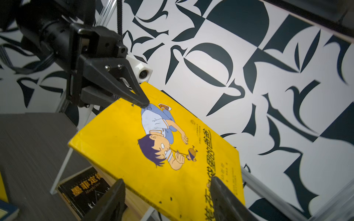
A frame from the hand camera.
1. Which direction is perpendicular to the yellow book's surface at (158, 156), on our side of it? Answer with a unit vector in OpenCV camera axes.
x=0.55, y=-0.60, z=-0.58
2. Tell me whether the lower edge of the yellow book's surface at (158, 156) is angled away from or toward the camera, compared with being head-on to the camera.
toward
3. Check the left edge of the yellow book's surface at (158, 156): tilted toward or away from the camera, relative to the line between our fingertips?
toward
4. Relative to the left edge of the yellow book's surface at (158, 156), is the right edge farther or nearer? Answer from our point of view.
farther
